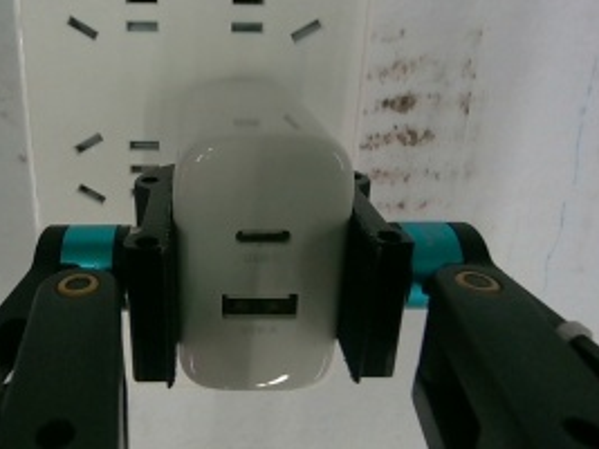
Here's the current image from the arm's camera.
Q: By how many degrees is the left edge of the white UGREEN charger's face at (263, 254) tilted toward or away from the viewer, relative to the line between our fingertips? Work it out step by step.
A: Normal (right, down, forward): (0.20, 0.37, -0.91)
Line between the fingertips: (0.98, 0.00, 0.21)
Result: 0 degrees
